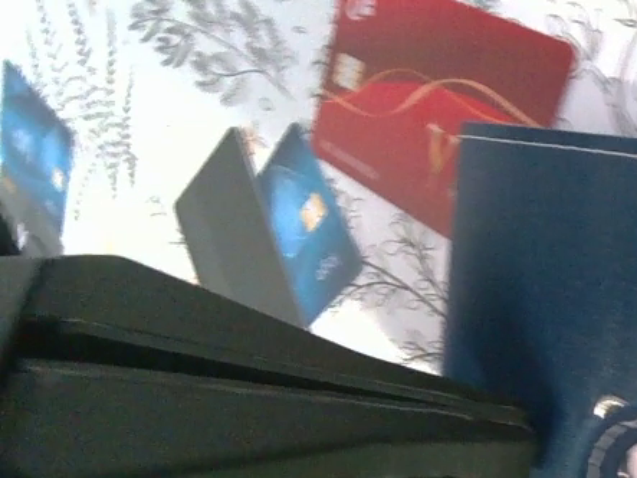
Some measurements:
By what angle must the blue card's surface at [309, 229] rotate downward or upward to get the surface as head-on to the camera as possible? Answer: Turn it downward by 2°.
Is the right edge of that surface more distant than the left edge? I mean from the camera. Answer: No.
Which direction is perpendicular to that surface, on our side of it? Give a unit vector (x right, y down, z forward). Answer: [-0.83, -0.01, -0.55]
